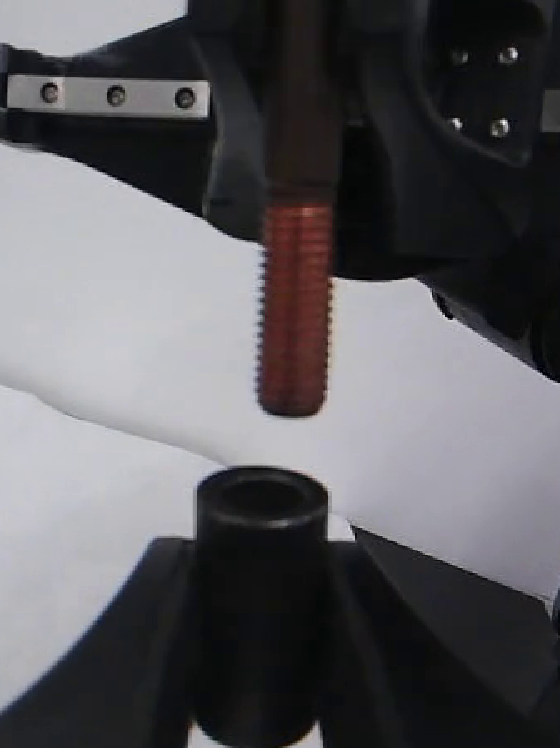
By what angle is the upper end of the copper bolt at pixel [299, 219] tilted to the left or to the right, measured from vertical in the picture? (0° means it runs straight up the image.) right by 2 deg
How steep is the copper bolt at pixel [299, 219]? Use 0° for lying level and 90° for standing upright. 72 deg
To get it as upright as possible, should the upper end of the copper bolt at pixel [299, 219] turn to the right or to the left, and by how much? turn it right by 18 deg
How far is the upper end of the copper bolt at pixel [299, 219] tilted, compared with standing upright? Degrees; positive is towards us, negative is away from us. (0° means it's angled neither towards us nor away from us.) -1
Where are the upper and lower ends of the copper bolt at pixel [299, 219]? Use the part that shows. [309, 0] and [291, 417]
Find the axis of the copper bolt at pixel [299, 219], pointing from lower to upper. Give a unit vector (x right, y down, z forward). x=0.04, y=-0.96, z=-0.28
